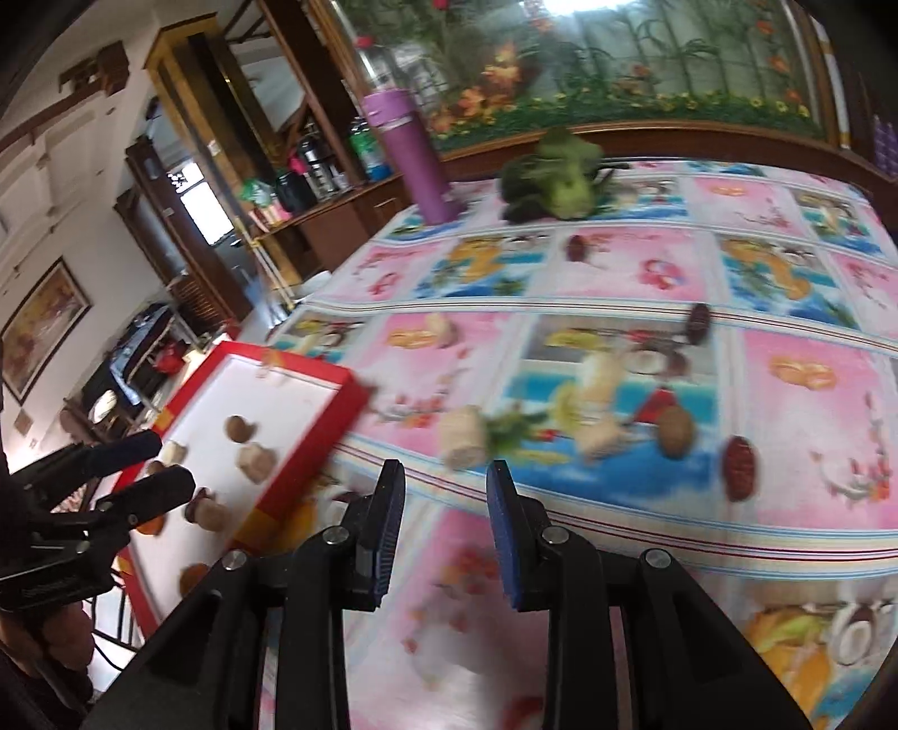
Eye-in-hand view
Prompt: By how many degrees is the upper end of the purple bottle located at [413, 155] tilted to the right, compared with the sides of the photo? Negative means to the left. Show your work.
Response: Ends: upper [379, 89]; lower [444, 223]
Result: -26

